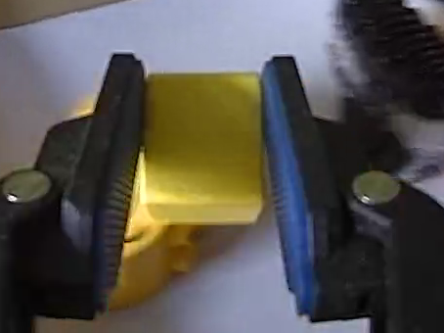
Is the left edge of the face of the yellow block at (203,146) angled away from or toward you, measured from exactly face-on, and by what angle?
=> Toward me by 1°.
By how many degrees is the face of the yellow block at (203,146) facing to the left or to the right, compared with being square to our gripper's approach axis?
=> 0°.
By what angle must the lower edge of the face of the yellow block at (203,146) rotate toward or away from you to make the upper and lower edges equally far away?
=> Turn it toward me by 1°.
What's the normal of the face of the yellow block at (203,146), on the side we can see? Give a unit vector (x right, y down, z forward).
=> (0.05, 0.05, -1.00)
